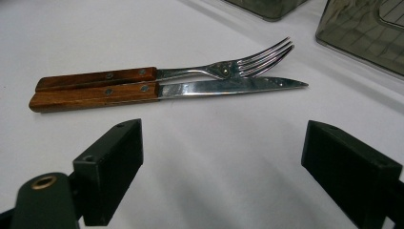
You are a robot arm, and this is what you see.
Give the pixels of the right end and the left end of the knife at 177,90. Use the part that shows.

307,80 and 28,102

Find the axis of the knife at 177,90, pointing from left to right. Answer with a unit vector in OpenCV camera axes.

[1.00, -0.08, 0.00]

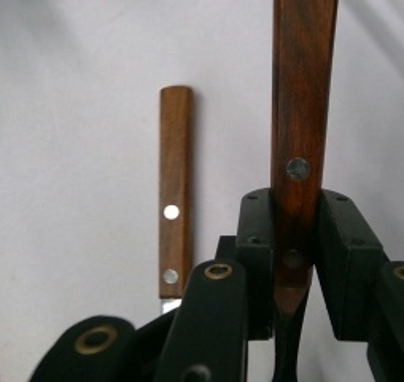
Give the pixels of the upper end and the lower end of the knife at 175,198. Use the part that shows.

177,85 and 173,312

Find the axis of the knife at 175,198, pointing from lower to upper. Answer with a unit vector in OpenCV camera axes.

[0.00, -0.98, 0.19]

